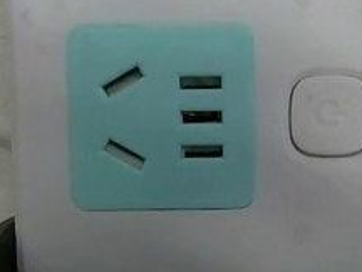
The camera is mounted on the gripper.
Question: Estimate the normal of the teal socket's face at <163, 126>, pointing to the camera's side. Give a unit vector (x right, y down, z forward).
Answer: (-0.09, 0.08, -0.99)

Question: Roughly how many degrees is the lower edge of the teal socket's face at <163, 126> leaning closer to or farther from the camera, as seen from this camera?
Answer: 4 deg farther from the camera

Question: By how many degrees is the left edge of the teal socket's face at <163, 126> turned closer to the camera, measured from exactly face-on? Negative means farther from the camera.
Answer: -7

